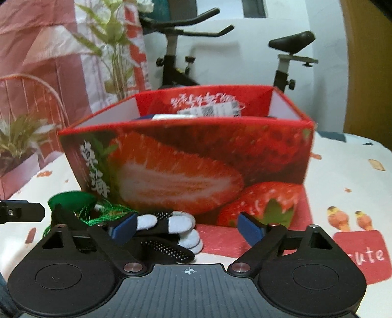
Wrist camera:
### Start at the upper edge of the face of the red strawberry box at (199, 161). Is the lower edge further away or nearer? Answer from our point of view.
Further away.

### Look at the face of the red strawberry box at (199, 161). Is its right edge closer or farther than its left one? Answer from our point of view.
Closer.

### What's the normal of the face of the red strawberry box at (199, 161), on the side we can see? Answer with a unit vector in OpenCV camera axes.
(-0.26, 0.49, -0.83)

